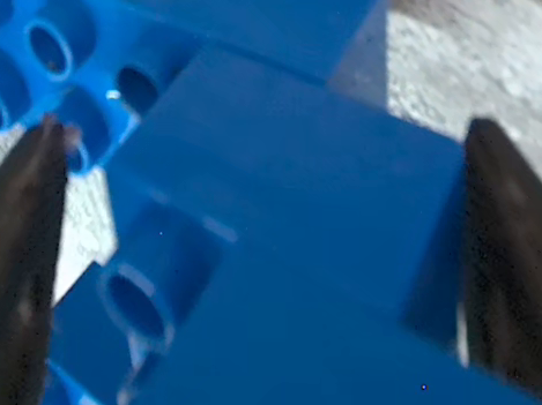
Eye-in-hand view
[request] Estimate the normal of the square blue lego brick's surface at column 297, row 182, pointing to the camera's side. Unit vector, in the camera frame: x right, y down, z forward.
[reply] [-0.02, -0.60, -0.80]
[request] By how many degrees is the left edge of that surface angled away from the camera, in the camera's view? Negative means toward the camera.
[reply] 0
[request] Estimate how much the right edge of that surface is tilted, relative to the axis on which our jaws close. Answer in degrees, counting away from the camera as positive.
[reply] -2
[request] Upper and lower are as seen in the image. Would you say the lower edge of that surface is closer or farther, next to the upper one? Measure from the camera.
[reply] closer
